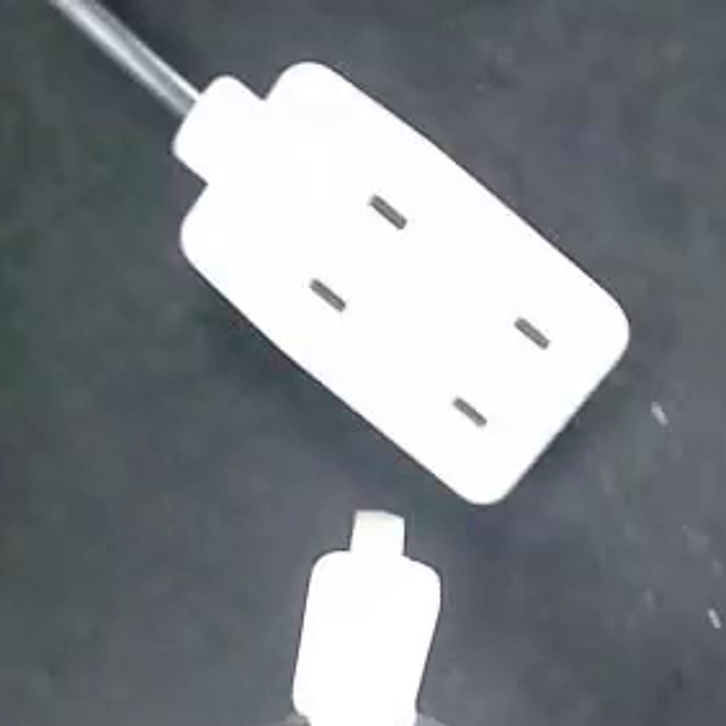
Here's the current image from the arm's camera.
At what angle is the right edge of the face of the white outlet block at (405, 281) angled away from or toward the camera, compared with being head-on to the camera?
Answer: 3° toward
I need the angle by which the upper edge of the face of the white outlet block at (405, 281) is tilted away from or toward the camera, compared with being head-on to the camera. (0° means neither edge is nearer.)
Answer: 3° toward
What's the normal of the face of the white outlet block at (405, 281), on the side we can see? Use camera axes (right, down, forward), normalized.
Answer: (-0.08, 0.11, -0.99)
